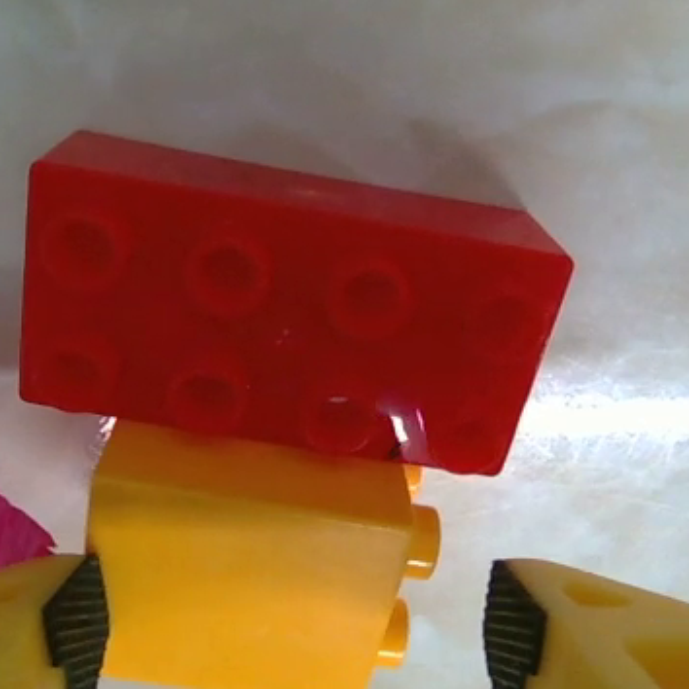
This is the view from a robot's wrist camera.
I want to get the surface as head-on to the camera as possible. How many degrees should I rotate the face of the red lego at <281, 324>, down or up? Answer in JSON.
{"turn": "up", "degrees": 23}

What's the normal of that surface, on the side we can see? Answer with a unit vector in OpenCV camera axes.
[0.10, 0.41, -0.91]

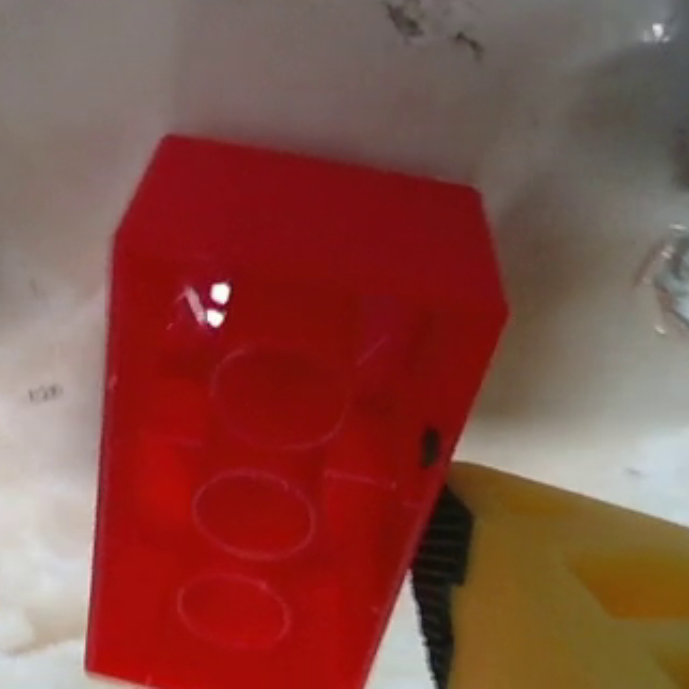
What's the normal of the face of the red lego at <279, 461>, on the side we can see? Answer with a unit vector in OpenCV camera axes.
[-0.04, 0.63, -0.77]

